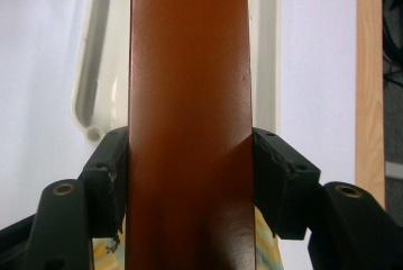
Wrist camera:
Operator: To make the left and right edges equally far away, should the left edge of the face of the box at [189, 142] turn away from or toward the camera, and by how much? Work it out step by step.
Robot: Normal (right, down, forward): (0.19, -0.09, -0.98)
Result: Turn it away from the camera by 8 deg.
